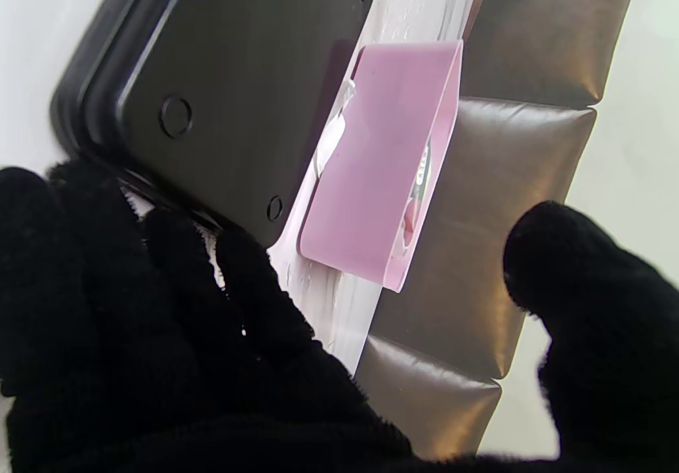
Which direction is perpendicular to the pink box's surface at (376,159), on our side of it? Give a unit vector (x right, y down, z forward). [-0.31, -0.19, -0.93]
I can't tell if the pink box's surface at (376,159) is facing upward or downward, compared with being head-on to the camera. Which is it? up
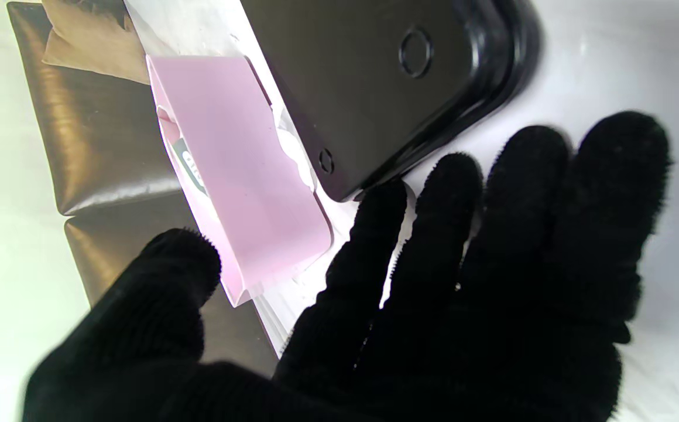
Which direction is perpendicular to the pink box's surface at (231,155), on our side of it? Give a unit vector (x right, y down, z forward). [0.40, -0.41, -0.82]
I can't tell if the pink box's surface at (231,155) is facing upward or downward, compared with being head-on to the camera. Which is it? up
